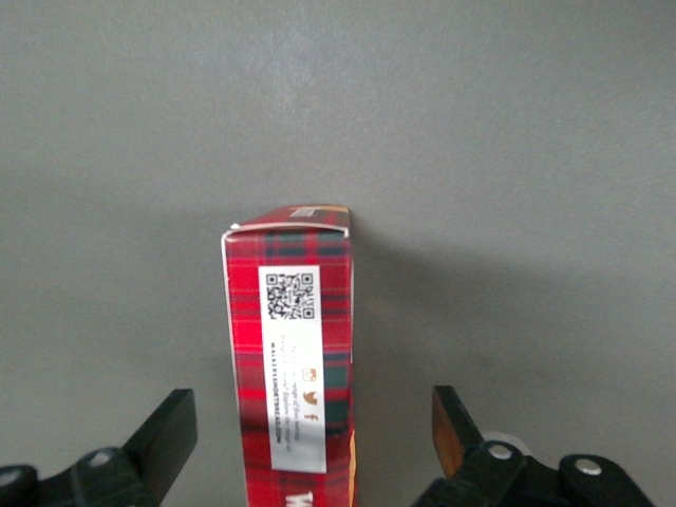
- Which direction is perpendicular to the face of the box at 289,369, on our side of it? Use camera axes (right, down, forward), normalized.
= [-0.04, 0.19, -0.98]
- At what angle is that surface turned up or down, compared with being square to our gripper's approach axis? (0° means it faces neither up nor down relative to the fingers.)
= down by 2°
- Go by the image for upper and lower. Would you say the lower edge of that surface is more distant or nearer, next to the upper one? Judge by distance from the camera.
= more distant
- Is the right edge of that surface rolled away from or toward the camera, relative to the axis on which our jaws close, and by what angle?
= toward by 2°
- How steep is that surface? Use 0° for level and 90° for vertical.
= 2°
